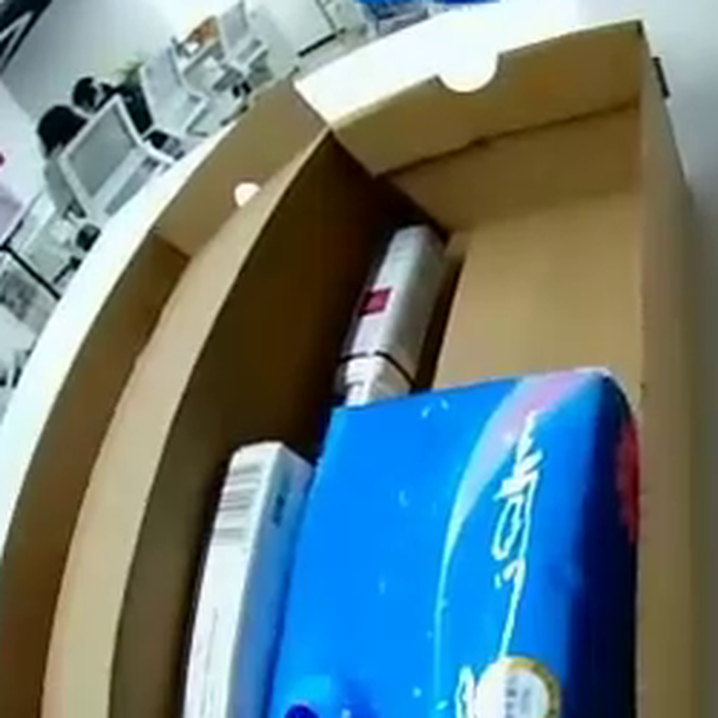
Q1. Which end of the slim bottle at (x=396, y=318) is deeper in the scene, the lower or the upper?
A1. upper

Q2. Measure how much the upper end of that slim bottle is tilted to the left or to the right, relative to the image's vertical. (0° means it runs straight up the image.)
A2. 19° right

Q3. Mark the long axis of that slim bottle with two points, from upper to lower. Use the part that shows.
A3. (x=429, y=227) and (x=368, y=410)

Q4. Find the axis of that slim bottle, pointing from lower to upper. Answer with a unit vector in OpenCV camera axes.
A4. [0.25, -0.79, 0.55]

